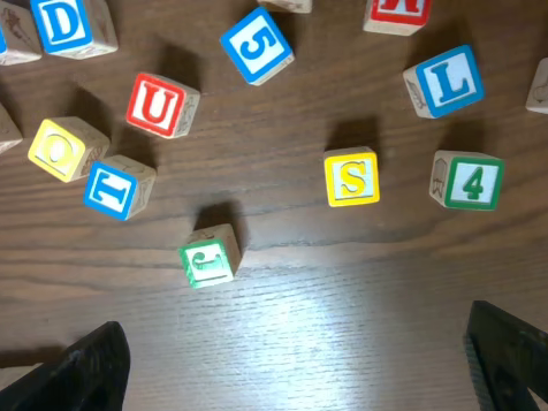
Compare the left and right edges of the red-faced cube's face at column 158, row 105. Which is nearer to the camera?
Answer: right
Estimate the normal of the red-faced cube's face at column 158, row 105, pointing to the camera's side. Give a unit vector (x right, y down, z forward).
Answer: (-0.11, 0.26, -0.96)
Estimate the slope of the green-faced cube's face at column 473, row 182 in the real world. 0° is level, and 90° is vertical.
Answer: 1°
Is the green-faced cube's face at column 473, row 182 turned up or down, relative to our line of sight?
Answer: down
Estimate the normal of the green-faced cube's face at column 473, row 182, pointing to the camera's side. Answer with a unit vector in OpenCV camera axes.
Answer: (-0.11, 0.25, -0.96)
